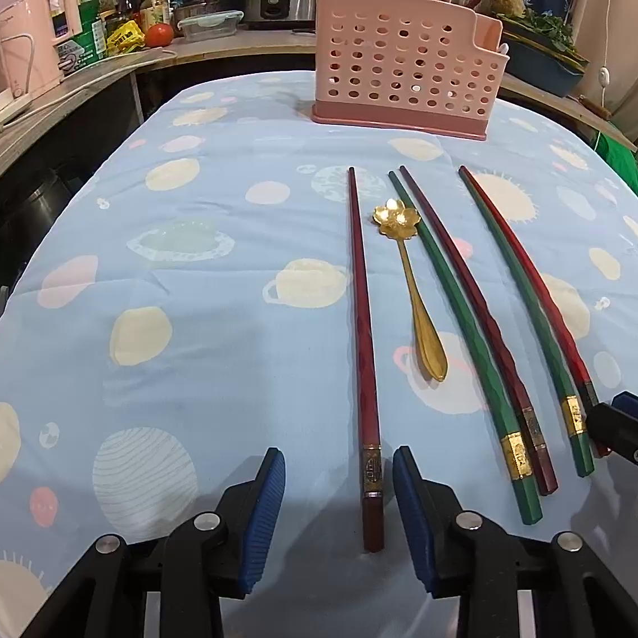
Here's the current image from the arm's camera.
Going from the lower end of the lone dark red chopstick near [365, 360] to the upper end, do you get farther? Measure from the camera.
Yes.
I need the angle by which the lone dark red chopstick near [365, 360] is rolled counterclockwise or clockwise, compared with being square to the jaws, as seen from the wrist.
Counterclockwise by 1 deg.
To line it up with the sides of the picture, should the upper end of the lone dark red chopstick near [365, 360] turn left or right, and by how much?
Turn it right by 3 deg.
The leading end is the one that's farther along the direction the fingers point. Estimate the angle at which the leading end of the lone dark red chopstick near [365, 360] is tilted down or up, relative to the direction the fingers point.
Up by 46 deg.
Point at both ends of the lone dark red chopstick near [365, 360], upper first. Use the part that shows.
[350, 168] and [373, 552]
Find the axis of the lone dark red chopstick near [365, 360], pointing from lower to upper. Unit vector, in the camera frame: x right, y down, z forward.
x=0.01, y=-0.81, z=0.59
